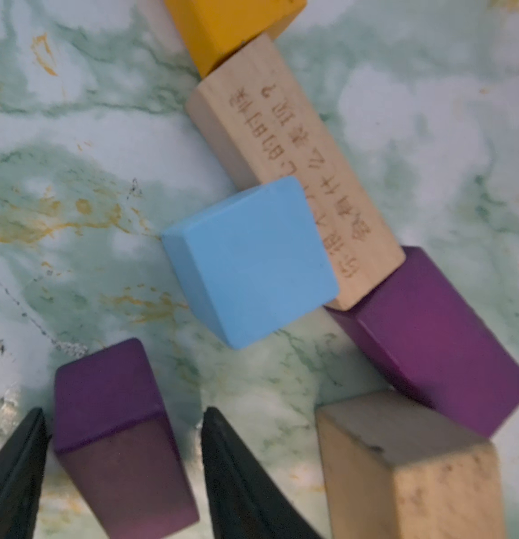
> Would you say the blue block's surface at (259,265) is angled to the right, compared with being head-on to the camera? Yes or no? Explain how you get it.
Normal (right, down, forward): [0.44, 0.09, -0.89]
Result: yes
